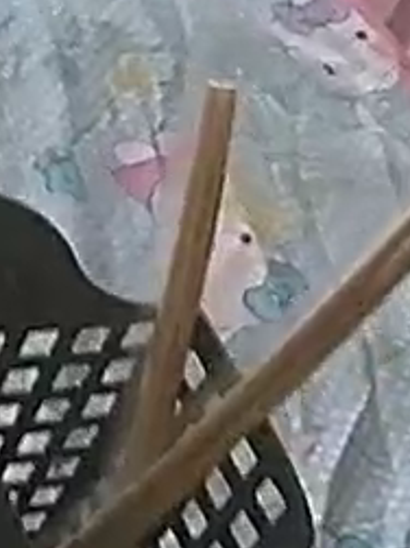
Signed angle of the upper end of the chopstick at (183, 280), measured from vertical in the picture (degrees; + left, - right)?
-13

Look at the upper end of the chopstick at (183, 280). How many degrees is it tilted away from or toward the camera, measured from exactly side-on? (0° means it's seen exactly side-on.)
Toward by 12°

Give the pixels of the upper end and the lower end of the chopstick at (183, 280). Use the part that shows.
(226, 81) and (136, 477)

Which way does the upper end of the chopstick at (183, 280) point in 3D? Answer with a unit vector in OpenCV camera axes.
x=0.20, y=-0.96, z=-0.19

